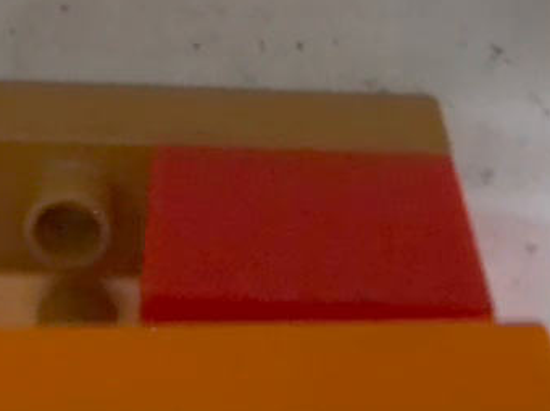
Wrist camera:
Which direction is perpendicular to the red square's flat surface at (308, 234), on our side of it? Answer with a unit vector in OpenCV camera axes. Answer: x=0.05, y=-0.73, z=-0.68
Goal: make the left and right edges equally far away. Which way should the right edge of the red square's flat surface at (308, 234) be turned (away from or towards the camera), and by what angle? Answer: turn it towards the camera by 5 degrees
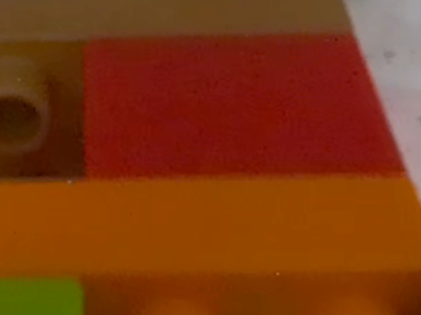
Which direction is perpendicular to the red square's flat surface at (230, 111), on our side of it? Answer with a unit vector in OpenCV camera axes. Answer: x=0.12, y=-0.59, z=-0.80
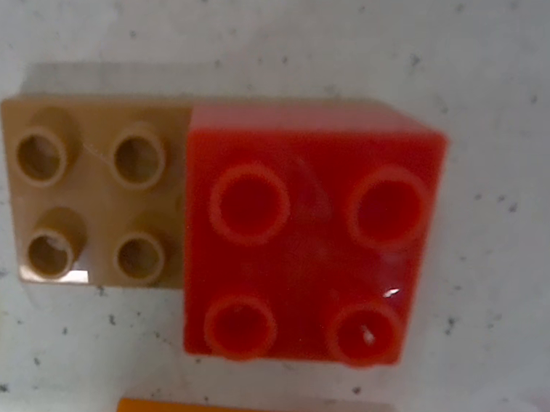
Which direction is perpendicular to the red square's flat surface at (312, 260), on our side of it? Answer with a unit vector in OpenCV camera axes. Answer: x=0.09, y=0.24, z=-0.97
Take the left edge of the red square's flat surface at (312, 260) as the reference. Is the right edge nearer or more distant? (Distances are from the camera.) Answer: more distant
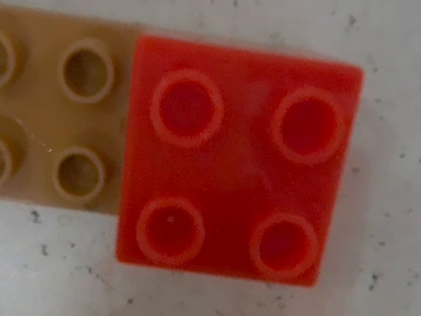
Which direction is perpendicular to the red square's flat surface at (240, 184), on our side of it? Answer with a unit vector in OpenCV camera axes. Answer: x=0.14, y=0.20, z=-0.97
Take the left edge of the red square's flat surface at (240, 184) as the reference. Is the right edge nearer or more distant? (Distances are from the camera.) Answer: more distant
